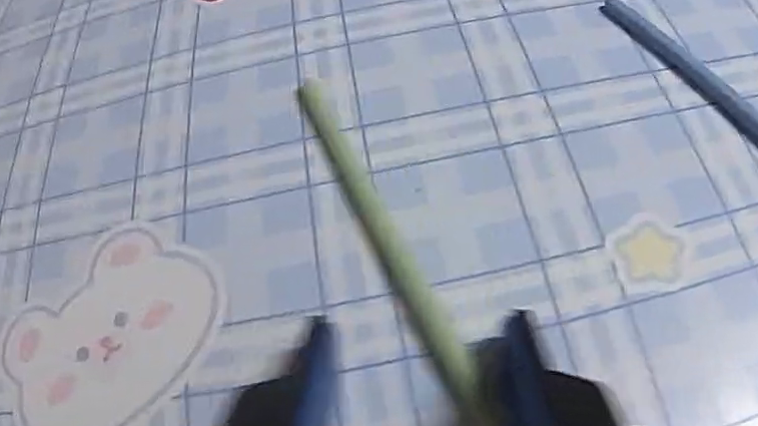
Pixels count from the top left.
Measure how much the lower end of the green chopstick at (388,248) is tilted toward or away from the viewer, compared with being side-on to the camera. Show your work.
Ends: lower (476,411); upper (303,82)
Axis, upper to lower (right, down, forward): [0.40, 0.75, -0.53]
Result: 32 deg toward

